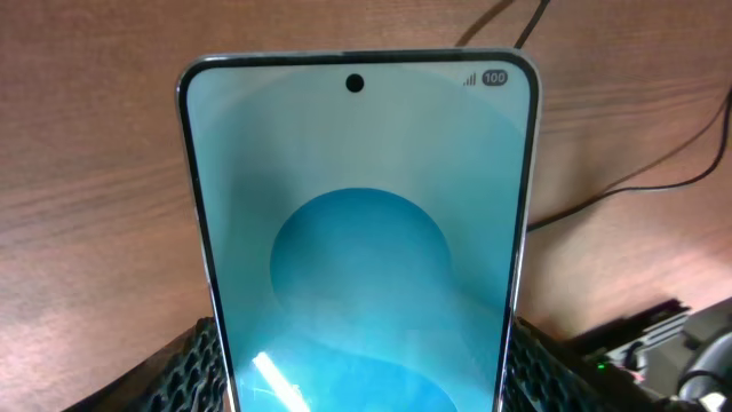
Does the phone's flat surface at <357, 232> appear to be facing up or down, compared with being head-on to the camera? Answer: Down.
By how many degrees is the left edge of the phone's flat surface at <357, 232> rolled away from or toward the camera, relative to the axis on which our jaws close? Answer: 1° toward.
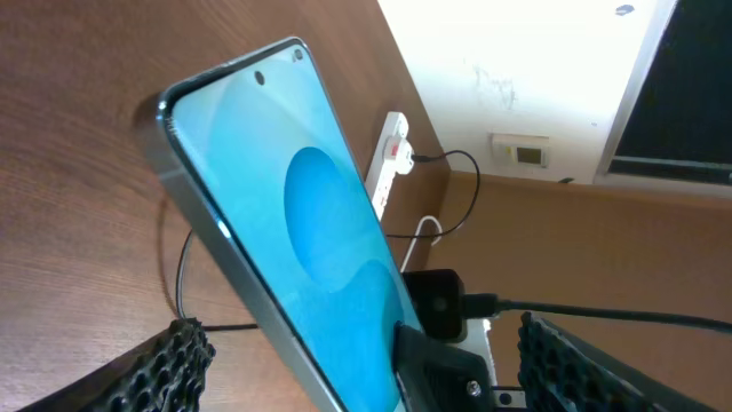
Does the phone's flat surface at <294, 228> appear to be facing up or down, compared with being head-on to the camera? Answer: Up.
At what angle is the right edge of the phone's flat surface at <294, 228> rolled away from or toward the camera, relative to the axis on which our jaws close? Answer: 64° away.
